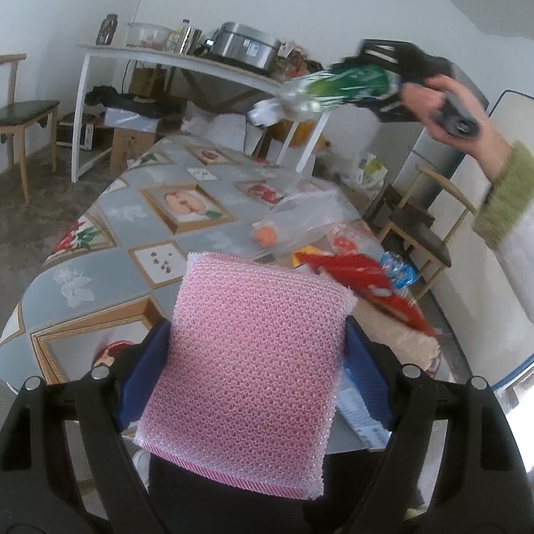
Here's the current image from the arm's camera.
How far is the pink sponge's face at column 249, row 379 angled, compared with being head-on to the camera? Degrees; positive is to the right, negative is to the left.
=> -4
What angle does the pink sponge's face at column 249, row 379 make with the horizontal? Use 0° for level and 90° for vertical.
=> 36 degrees
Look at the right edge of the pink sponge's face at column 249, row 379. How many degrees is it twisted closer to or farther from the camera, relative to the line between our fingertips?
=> 4 degrees closer
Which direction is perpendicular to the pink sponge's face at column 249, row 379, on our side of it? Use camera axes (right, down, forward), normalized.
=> [-0.01, -0.39, -0.92]
